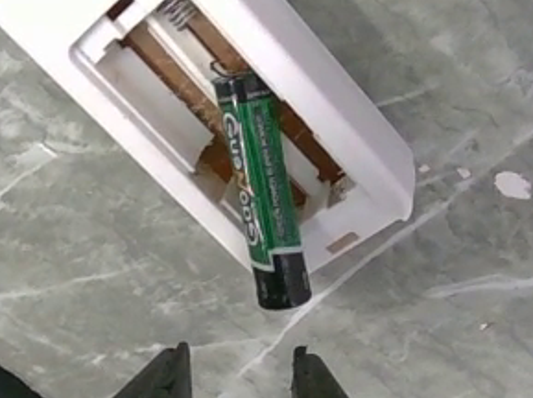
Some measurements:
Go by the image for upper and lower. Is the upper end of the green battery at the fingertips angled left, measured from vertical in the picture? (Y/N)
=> Y
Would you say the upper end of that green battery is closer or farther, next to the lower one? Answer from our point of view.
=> closer
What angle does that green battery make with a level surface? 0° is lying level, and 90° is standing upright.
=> 20°
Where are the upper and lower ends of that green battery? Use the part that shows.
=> (239,58) and (286,308)
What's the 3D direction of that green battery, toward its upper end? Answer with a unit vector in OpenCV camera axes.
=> [-0.18, -0.97, -0.18]
